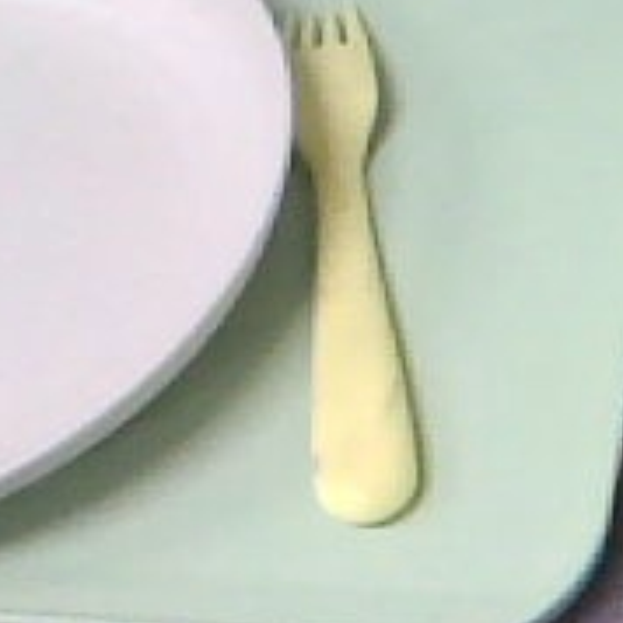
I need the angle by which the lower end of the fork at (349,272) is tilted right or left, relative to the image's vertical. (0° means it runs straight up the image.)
Right by 5 deg
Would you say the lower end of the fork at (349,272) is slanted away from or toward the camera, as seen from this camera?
Toward the camera
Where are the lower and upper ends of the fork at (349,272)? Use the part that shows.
(372,523) and (324,8)
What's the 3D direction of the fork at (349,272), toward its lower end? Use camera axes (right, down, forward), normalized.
x=0.05, y=0.80, z=-0.60
